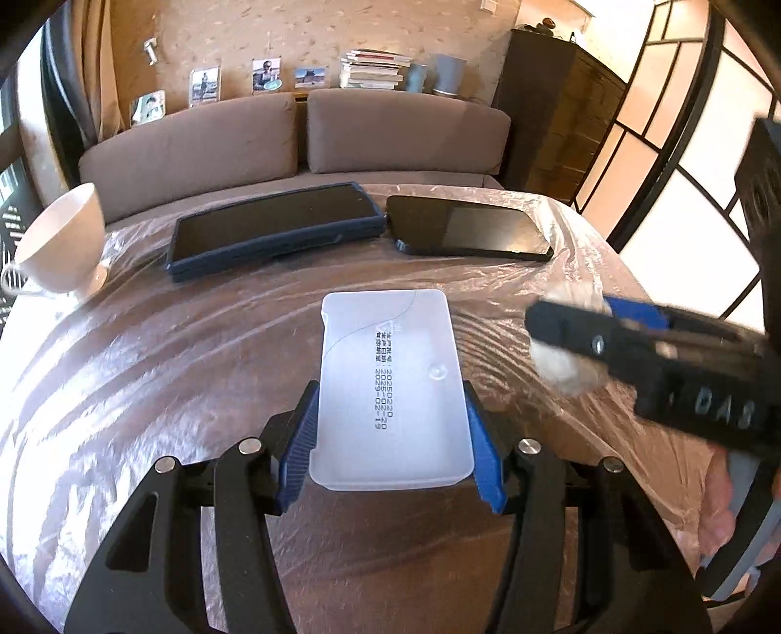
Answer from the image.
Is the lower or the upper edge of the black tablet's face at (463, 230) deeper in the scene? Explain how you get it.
Normal (right, down, forward): [0.15, -0.61, -0.78]
Result: upper
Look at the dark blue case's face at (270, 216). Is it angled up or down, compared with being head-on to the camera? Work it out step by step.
Normal (right, down, forward): [0.13, -0.61, -0.78]
Result: up
